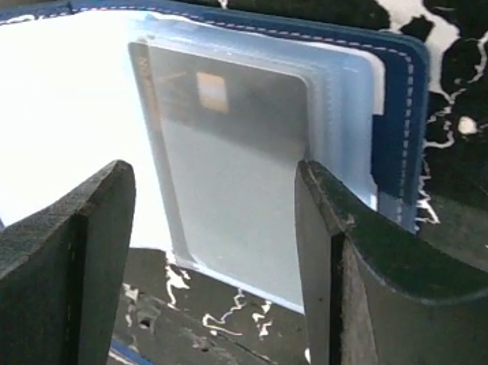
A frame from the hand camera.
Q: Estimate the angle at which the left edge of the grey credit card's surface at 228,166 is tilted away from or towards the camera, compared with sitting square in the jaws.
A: 28° away from the camera
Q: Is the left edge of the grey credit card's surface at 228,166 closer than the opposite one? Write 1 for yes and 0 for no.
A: 0
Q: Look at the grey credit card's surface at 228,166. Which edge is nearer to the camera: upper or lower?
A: The upper edge
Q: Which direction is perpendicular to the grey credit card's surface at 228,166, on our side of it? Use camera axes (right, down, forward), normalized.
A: [-0.46, 0.61, -0.65]
